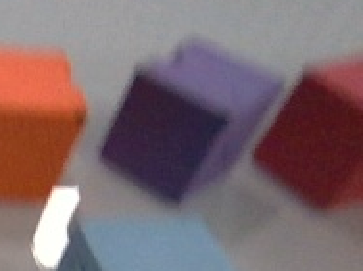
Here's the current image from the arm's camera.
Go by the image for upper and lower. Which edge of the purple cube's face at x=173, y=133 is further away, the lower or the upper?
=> lower
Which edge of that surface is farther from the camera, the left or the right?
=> left
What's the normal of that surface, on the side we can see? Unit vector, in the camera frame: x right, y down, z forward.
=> (-0.45, 0.21, -0.87)
